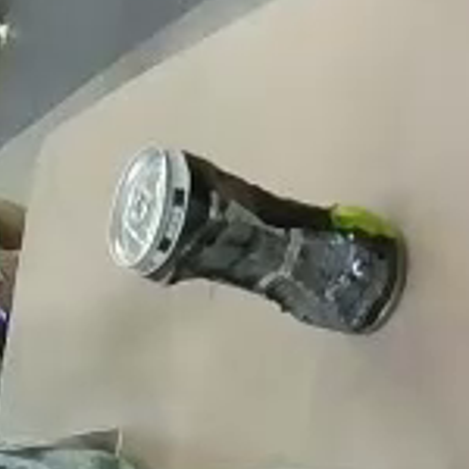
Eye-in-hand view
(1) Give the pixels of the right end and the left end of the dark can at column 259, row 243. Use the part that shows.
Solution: column 402, row 290 and column 115, row 200
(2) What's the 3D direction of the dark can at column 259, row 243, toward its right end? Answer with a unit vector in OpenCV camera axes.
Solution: (0.84, 0.26, 0.47)
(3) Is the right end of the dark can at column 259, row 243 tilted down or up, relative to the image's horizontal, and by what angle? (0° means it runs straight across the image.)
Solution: 17 degrees down
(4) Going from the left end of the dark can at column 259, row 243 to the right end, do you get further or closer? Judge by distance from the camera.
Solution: Further
